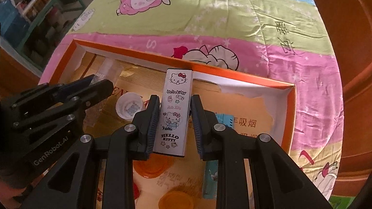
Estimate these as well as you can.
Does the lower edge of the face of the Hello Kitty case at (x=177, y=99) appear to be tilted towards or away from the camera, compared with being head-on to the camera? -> towards
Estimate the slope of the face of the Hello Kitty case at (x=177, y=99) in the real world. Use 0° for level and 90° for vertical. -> 9 deg
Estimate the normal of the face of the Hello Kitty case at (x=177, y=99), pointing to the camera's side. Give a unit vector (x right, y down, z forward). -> x=0.00, y=-0.35, z=-0.94
